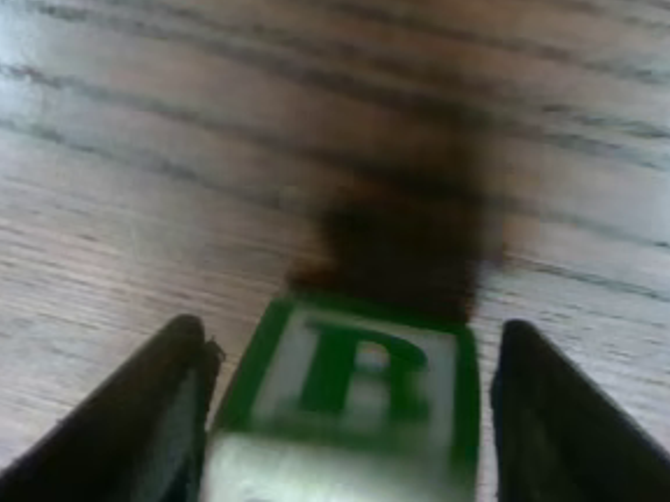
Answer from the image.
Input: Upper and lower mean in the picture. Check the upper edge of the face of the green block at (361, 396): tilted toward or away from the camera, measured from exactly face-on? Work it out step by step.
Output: Normal (right, down, forward): [0.06, -0.80, -0.59]
Result: away from the camera
